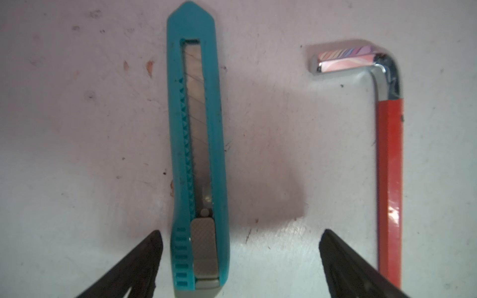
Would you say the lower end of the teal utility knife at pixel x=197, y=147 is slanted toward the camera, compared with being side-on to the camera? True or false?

false

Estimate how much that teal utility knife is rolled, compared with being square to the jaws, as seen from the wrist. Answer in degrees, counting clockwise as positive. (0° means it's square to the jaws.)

-2

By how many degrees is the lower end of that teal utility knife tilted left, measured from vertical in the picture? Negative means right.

-4

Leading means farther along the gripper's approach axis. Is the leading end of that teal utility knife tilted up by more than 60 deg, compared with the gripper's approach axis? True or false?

true

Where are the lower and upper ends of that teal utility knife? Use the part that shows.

x=206, y=290 and x=188, y=1

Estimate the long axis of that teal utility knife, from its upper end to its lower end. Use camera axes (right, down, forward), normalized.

x=0.04, y=0.99, z=0.12

